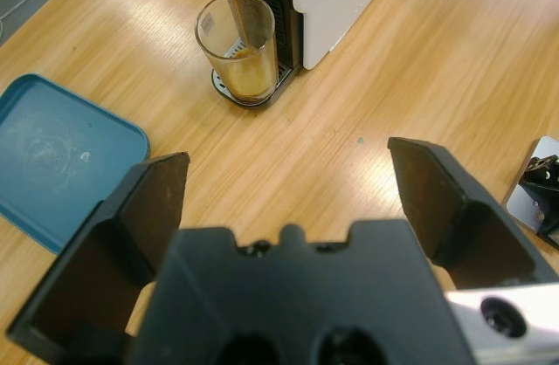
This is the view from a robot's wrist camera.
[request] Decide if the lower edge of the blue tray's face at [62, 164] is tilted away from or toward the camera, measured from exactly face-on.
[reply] Toward.
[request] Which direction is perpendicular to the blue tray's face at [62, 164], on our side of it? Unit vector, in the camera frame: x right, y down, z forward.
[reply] [-0.06, -0.19, -0.98]
